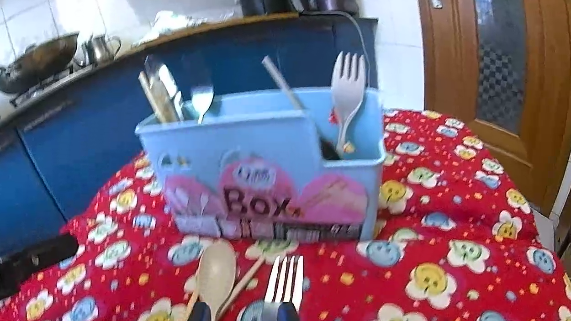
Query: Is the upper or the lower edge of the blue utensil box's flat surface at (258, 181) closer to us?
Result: upper
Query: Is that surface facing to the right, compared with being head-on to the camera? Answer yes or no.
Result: no
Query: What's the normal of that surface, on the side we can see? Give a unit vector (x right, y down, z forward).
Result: x=-0.16, y=0.47, z=-0.87
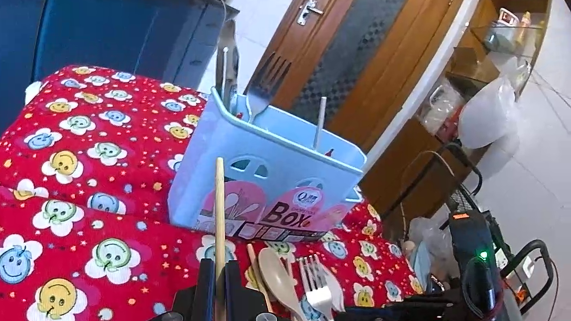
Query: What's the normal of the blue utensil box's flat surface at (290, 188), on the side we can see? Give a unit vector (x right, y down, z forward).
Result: x=0.37, y=0.61, z=-0.70
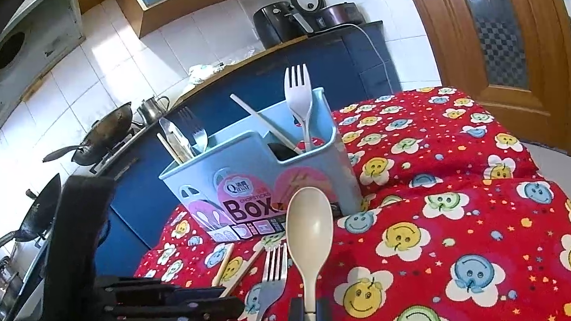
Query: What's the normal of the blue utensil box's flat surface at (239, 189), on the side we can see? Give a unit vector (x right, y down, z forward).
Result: x=-0.25, y=0.49, z=-0.83
